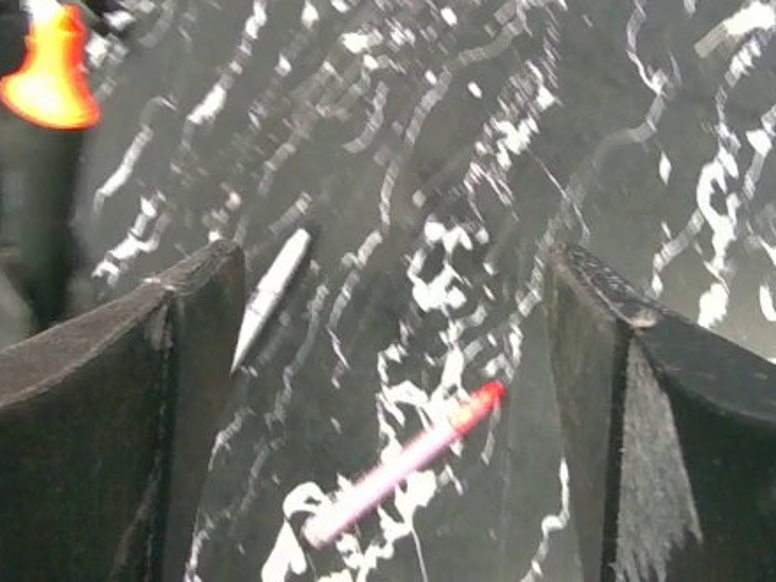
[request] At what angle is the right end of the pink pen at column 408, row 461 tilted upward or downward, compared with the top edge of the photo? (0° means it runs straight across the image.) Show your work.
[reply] Ends: right column 504, row 388; left column 305, row 539
Result: 37 degrees up.
